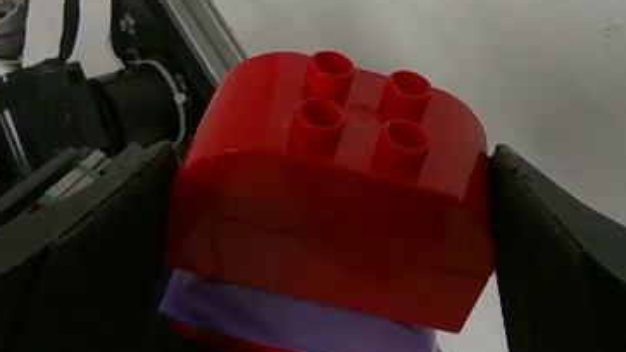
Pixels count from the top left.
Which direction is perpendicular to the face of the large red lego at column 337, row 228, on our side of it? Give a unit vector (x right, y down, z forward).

x=-0.14, y=0.62, z=-0.77

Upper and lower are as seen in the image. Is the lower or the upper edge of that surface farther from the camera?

Lower.

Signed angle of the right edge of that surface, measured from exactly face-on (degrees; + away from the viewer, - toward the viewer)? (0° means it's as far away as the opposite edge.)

-8

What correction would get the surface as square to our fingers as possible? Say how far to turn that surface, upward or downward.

Turn it down by 20°.

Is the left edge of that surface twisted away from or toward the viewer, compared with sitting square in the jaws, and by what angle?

Away by 4°.

